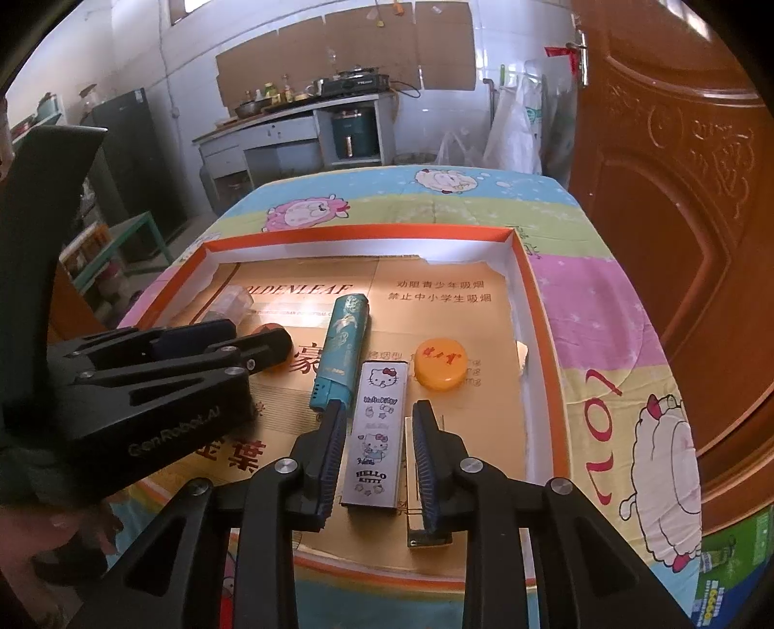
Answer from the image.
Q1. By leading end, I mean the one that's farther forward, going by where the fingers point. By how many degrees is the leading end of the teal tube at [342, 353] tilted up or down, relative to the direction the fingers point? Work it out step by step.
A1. Ends: upper [358, 292]; lower [328, 414]
Axis, lower to upper (right, down, forward): (0.12, -0.74, 0.66)
Fingers: (-0.02, -0.20, 0.98)
Result: 36 deg up

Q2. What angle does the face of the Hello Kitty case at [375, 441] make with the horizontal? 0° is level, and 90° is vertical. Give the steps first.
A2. Normal (right, down, forward): (-0.11, -0.68, -0.73)
Up: (-0.10, -0.71, -0.69)
Result: 3 deg

